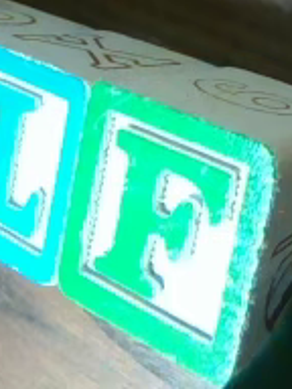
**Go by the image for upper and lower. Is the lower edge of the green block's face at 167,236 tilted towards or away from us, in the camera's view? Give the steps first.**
Normal (right, down, forward): x=-0.65, y=0.17, z=-0.74
Result: away from us

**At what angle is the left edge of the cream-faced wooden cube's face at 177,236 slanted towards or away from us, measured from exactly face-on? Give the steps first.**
Normal (right, down, forward): x=-0.64, y=0.17, z=-0.75
Result: 38° away from us

